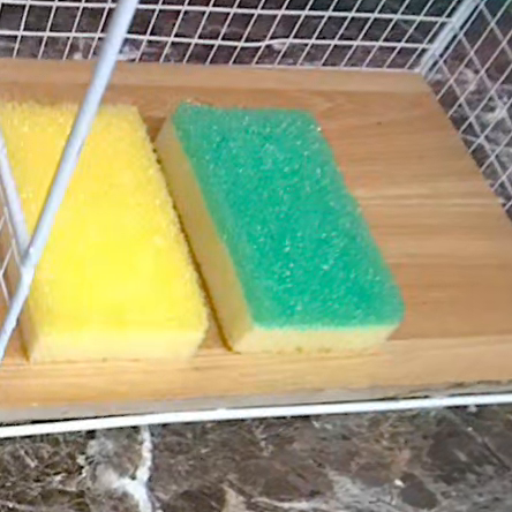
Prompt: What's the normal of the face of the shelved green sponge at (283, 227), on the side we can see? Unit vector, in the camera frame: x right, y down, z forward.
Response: [0.45, -0.69, -0.57]

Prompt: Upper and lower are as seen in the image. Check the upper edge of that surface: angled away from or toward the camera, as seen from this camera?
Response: Away from the camera.

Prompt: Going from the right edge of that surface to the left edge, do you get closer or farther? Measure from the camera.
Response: Closer.

